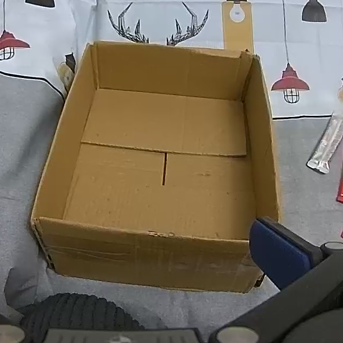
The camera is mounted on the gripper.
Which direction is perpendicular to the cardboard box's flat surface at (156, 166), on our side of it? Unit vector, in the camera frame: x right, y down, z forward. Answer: [0.06, -0.56, -0.83]
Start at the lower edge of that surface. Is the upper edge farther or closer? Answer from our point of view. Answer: farther
